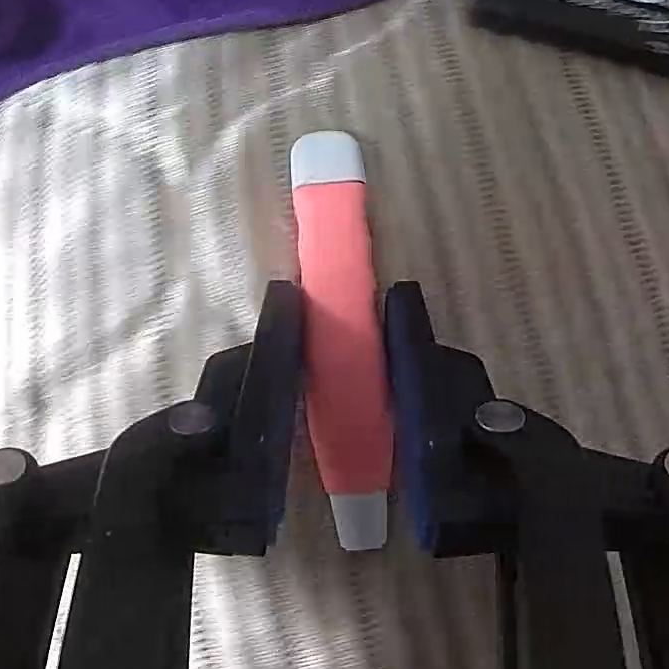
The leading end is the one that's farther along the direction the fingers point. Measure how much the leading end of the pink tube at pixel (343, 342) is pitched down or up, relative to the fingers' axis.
47° up
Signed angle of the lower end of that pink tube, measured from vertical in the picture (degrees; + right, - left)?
6
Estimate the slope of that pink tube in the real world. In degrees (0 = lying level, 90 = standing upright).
3°
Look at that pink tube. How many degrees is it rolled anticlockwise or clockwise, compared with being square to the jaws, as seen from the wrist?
8° anticlockwise
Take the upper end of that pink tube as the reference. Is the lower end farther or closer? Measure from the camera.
Closer
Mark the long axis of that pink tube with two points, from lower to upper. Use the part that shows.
(366, 550) and (322, 131)
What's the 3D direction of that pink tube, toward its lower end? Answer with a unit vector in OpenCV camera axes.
(0.10, 0.98, -0.16)
